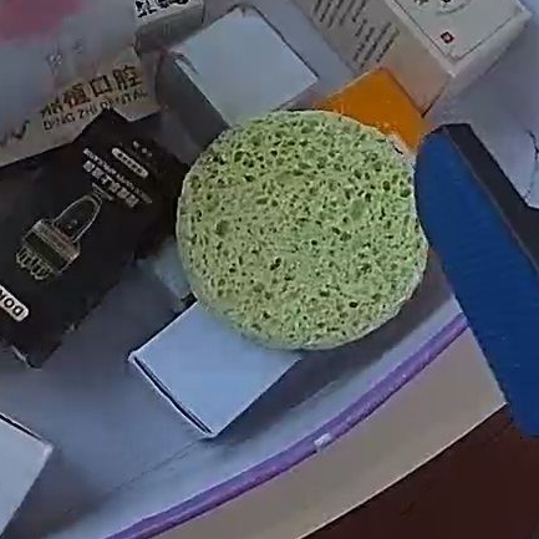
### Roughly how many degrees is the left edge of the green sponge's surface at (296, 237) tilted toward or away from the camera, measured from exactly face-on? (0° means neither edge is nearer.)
6 degrees toward.

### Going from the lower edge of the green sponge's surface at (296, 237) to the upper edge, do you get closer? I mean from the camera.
No.

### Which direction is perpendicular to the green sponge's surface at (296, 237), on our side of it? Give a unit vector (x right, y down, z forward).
x=0.07, y=-0.29, z=-0.95

